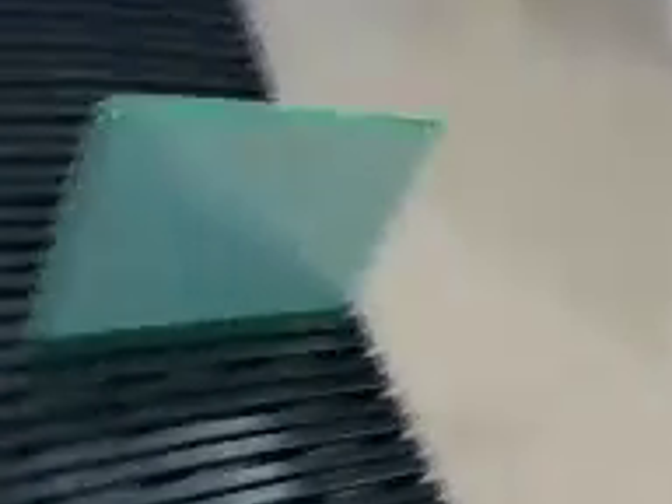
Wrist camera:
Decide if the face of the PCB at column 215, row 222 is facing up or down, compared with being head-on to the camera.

Down

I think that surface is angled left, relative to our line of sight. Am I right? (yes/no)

No

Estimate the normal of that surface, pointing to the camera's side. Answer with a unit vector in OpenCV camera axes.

[0.47, 0.65, -0.59]

